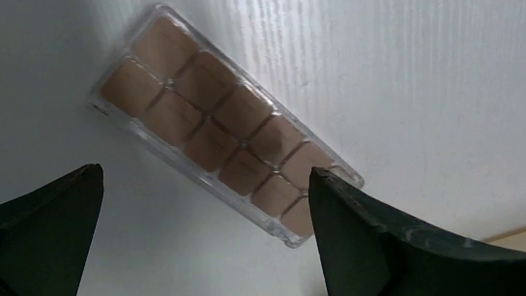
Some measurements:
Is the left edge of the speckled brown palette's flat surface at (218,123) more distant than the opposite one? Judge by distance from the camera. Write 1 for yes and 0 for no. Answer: 0
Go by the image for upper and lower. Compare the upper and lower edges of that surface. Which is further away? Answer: lower
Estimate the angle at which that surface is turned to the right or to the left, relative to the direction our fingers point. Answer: right by 11°
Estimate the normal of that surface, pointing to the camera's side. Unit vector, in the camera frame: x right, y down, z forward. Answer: [0.27, 0.42, -0.87]
